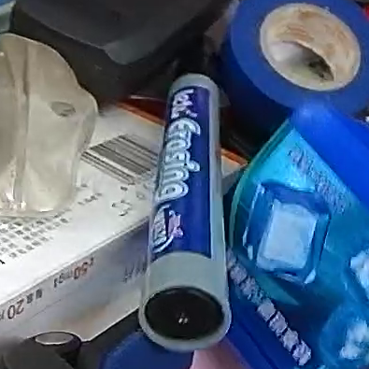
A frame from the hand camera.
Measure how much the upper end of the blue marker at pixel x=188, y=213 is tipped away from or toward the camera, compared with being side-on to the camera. 60° away from the camera
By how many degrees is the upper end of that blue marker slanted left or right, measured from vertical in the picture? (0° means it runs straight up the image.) 2° right
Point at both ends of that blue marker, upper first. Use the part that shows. x=196, y=74 and x=186, y=353
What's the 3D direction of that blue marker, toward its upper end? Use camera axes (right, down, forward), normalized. x=0.03, y=-0.52, z=0.85
